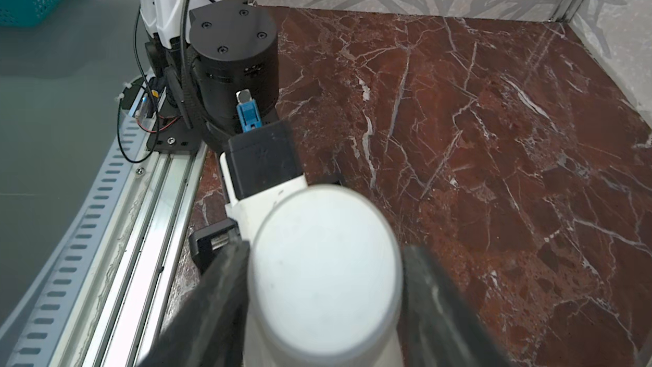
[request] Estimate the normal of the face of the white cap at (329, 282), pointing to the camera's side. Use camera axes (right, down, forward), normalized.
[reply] x=-0.01, y=-0.43, z=-0.90
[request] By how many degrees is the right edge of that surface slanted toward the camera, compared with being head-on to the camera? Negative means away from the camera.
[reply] 0
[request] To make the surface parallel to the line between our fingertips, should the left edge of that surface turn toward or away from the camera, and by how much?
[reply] turn it toward the camera by 1 degree
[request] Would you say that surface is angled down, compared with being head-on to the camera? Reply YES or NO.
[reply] NO
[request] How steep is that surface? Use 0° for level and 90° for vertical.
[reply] 6 degrees
